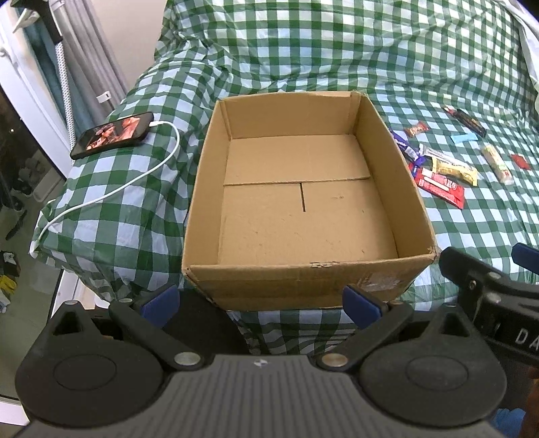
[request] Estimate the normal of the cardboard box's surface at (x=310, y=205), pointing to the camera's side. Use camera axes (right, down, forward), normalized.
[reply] (-0.08, -0.56, -0.82)
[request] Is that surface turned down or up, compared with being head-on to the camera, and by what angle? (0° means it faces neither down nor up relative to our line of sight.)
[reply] Up by 37 degrees
